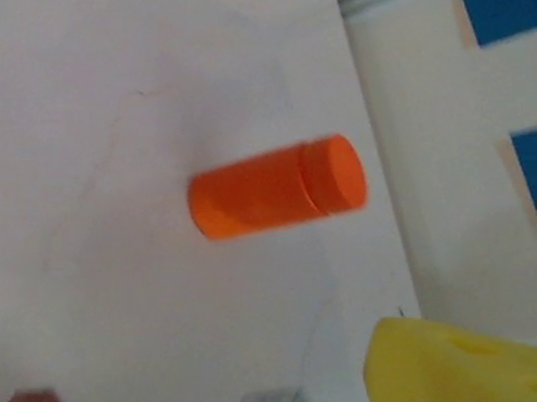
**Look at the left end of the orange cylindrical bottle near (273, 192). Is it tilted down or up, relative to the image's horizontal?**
down

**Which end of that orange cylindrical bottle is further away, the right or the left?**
the left end

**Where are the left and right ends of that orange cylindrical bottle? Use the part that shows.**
(191, 214) and (362, 168)

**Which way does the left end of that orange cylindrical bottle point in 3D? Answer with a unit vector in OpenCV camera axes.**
(-0.85, 0.24, 0.46)

